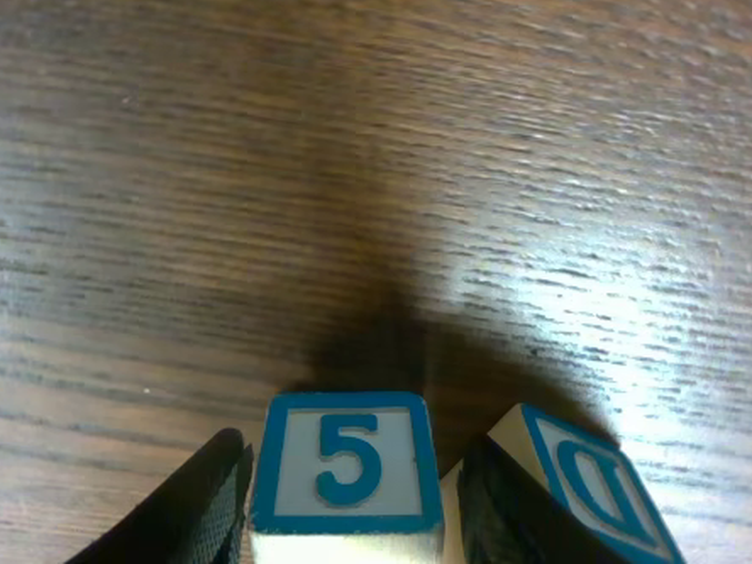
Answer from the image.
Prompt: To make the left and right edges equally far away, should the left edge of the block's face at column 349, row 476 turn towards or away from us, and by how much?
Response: turn it 1° away from us

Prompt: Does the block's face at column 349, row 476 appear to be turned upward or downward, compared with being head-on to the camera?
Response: up

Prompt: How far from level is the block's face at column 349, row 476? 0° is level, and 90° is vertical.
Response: 89°

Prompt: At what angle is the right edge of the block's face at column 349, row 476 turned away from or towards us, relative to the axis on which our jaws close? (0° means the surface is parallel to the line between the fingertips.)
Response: 0°

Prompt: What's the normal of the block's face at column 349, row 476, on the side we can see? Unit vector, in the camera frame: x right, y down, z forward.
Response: (0.03, -0.84, -0.54)

